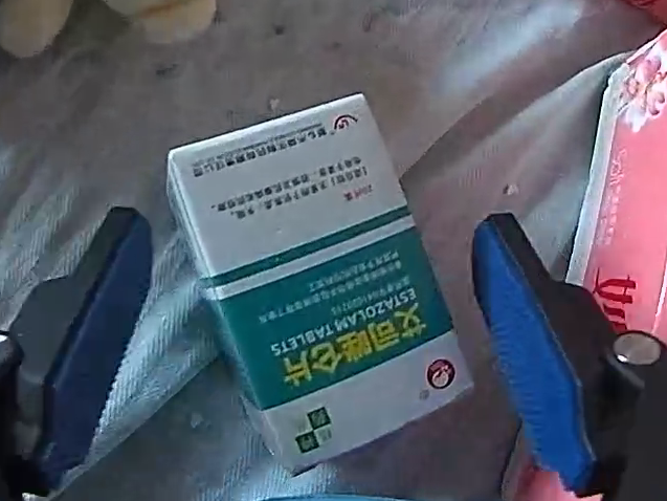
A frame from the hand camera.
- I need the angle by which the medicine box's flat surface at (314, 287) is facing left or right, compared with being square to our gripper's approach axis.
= Right by 9°
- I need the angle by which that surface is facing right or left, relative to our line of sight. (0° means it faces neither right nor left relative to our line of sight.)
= Right by 9°
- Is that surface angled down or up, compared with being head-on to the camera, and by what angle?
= Up by 1°
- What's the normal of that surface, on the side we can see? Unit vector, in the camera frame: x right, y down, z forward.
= x=0.18, y=-0.08, z=-0.98
